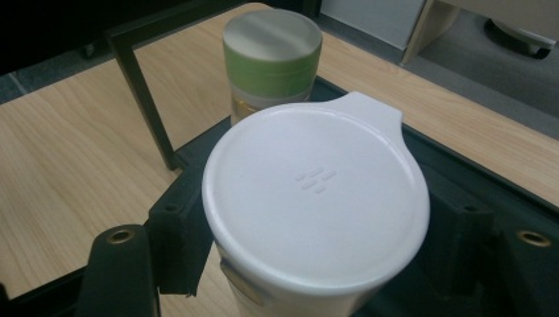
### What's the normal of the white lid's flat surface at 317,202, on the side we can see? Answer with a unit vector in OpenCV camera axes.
x=0.02, y=-0.65, z=-0.76

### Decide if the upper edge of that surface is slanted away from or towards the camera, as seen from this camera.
away from the camera

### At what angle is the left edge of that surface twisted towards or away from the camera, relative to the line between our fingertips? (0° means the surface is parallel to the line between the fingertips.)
towards the camera by 1°

